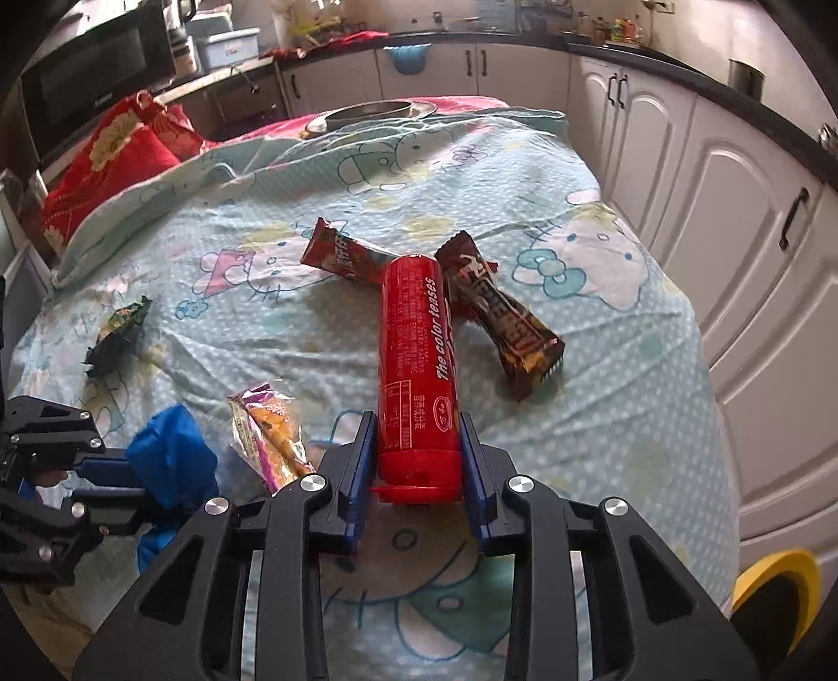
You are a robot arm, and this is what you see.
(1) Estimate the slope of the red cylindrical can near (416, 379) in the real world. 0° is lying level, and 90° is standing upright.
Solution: 5°
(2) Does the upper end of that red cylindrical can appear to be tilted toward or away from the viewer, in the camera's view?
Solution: away
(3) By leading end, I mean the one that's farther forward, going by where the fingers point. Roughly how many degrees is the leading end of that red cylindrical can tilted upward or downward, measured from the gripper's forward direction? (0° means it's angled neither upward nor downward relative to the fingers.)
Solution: 45° up
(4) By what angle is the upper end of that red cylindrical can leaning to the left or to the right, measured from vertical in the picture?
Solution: 2° left
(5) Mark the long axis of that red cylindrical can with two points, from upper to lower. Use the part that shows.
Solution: (411, 254) and (421, 504)
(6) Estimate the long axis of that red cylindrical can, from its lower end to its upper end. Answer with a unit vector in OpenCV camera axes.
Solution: [-0.04, -0.86, 0.50]
